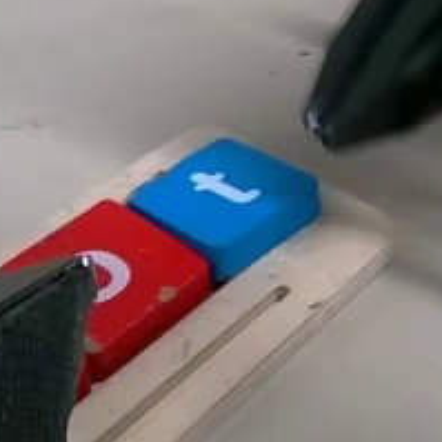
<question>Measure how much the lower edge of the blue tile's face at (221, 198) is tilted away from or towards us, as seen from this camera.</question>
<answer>towards us by 51 deg</answer>
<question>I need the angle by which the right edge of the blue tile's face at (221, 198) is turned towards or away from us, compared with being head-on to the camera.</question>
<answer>towards us by 5 deg</answer>
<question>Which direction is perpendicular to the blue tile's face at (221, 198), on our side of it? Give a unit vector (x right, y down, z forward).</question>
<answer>[-0.06, -0.76, -0.64]</answer>
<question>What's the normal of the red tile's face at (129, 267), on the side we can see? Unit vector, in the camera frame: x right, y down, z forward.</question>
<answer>[-0.02, -0.75, -0.67]</answer>
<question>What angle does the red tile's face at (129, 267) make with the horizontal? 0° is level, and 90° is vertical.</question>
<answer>1 deg</answer>
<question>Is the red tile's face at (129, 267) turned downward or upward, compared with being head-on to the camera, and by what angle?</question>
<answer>upward by 45 deg</answer>
